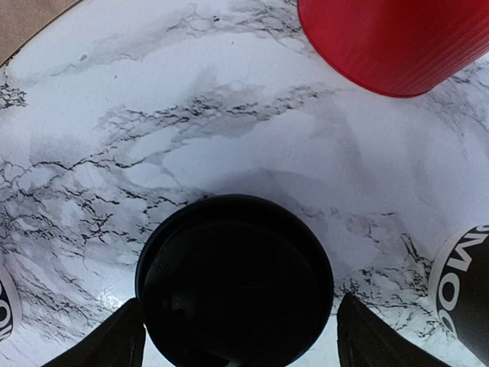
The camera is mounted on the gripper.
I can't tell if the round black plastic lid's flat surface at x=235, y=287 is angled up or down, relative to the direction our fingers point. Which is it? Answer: up
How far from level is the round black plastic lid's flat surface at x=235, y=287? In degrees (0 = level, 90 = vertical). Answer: 2°
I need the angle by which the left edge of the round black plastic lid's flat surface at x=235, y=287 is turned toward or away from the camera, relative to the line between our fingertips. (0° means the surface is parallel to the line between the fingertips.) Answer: away from the camera by 1°
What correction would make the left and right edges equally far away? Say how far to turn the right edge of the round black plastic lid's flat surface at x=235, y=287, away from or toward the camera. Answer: turn it away from the camera by 2°
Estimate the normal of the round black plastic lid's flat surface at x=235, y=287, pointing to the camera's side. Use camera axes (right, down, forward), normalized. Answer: [0.00, -0.06, -1.00]
